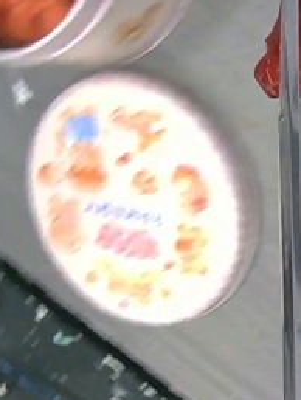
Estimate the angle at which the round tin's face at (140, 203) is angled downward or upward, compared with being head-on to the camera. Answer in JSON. {"direction": "down", "degrees": 12}
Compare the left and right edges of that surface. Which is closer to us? Right.
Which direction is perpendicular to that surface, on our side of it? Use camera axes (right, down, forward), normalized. (-0.56, 0.17, -0.81)
